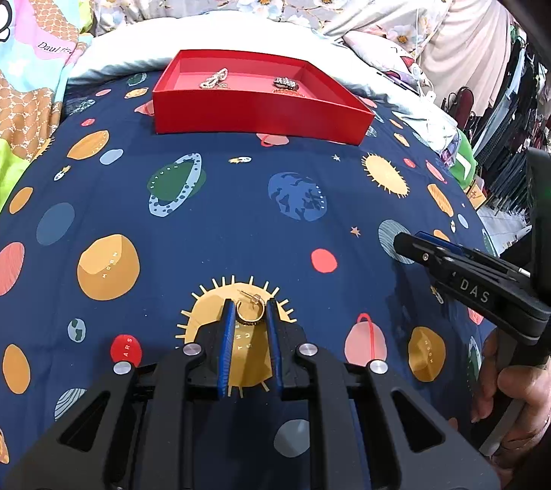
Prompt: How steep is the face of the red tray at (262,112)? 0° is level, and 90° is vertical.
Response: 88°.

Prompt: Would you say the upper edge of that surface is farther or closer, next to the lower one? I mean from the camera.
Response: Closer.

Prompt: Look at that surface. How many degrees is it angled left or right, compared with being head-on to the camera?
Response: Right by 12°.

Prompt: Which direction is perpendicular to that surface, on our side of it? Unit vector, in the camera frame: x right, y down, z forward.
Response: [0.19, 0.87, -0.45]

